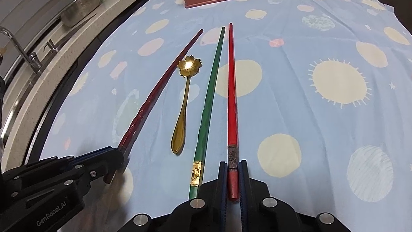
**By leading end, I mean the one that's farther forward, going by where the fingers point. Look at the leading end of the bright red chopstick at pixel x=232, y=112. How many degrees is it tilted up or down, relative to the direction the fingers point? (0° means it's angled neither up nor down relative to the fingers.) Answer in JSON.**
{"direction": "up", "degrees": 41}

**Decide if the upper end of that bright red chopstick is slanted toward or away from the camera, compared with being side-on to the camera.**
away

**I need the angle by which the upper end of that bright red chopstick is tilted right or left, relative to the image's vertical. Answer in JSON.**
{"direction": "left", "degrees": 1}

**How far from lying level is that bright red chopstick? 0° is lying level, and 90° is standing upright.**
2°

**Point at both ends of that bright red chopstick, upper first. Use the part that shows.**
x=231, y=22 and x=233, y=201

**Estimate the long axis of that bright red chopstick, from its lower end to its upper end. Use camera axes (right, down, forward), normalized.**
[0.07, -0.81, 0.59]

